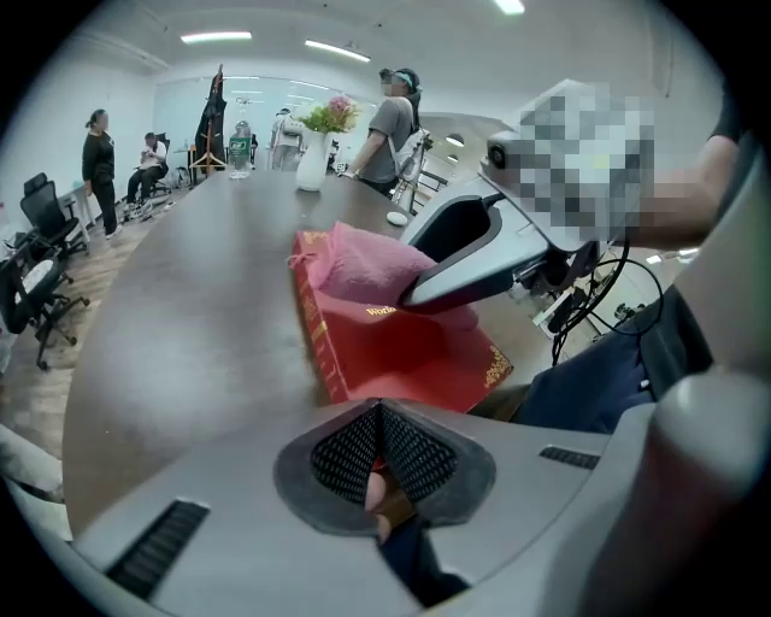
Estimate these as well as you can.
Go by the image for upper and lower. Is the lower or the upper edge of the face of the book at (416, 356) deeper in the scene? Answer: Upper.
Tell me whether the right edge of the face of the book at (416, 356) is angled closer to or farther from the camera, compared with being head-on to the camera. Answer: Farther.
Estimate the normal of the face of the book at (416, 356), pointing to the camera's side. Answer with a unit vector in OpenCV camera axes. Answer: x=0.28, y=-0.70, z=-0.66
